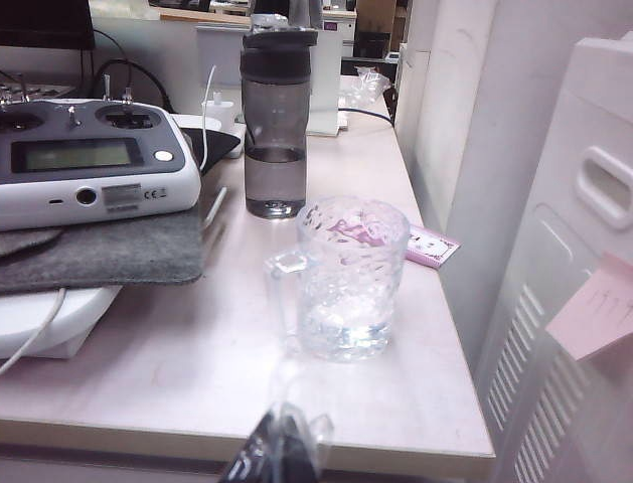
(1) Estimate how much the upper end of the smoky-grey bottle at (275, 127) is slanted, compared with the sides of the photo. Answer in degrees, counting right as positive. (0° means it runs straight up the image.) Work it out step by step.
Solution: Ends: upper (277, 26); lower (274, 218)
Result: 1
